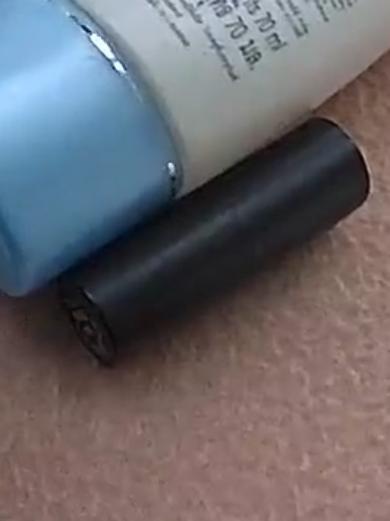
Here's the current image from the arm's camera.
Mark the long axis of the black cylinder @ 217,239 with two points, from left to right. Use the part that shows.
74,328 and 357,146

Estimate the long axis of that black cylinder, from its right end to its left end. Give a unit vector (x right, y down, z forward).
(-0.79, 0.49, -0.38)

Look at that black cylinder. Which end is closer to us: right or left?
Left.

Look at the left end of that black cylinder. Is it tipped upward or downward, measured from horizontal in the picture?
Down.

